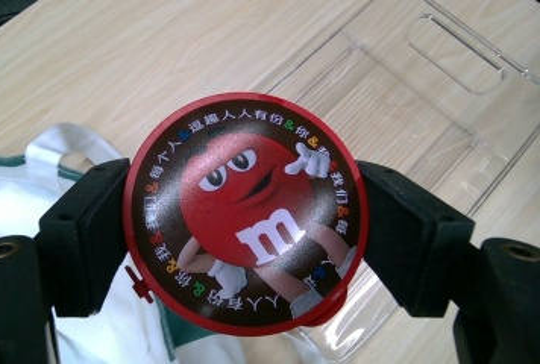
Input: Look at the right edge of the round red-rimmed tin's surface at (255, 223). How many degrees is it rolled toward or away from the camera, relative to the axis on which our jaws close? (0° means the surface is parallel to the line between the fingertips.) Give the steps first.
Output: Normal (right, down, forward): (0.18, -0.17, -0.97)
Line between the fingertips: (0.99, 0.00, 0.15)
Result: away from the camera by 2 deg
